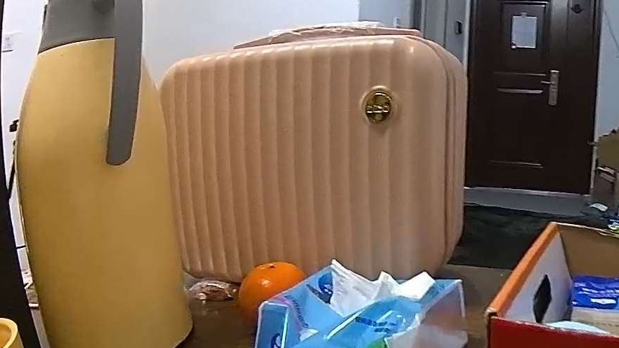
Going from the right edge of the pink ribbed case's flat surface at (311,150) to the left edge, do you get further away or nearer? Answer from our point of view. further away
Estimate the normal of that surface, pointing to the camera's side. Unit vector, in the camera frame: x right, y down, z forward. (-0.46, 0.16, -0.88)
